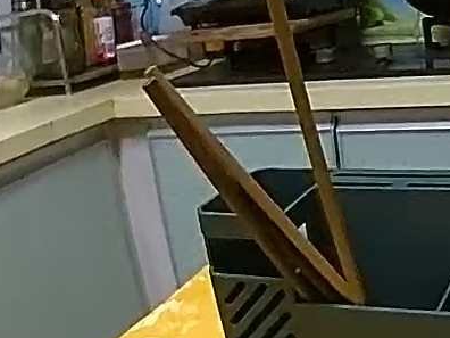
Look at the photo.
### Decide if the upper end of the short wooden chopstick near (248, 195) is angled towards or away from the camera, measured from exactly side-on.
towards

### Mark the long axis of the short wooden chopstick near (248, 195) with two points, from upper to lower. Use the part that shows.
(146, 81) and (354, 304)

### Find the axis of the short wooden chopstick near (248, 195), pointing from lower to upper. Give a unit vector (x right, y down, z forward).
x=-0.65, y=-0.70, z=-0.29

